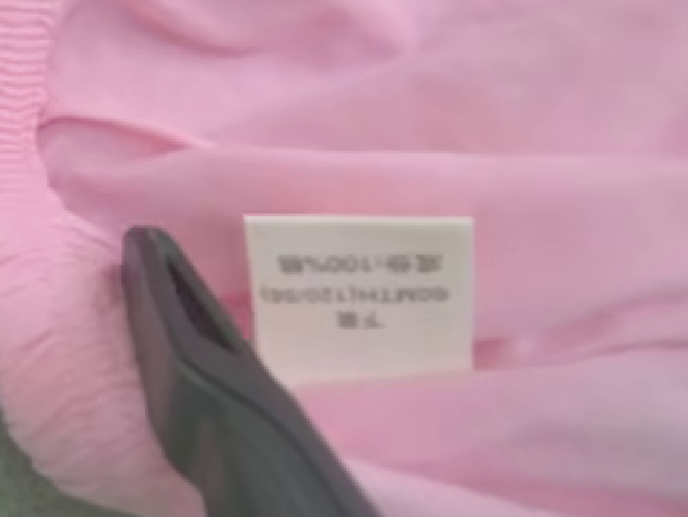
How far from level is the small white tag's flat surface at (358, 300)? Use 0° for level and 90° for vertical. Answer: 33 deg
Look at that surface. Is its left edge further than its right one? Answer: No
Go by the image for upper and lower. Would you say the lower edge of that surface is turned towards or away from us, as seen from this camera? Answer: Away
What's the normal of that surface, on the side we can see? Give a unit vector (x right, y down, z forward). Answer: [0.31, 0.36, -0.88]
